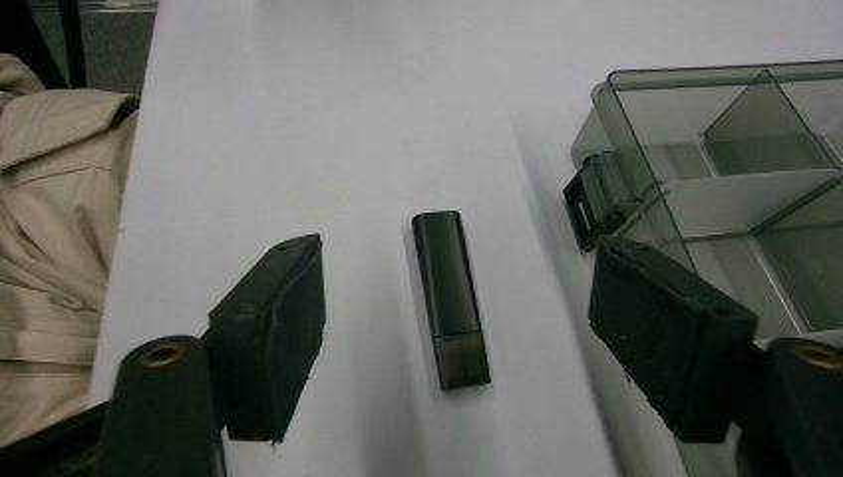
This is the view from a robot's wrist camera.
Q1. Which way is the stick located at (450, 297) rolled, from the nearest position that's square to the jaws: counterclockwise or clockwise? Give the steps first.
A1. Ends: upper (434, 211); lower (467, 387)
Axis, lower to upper (right, down, forward): (-0.15, -0.90, 0.42)
Fingers: (-0.01, -0.31, 0.95)
Result: counterclockwise

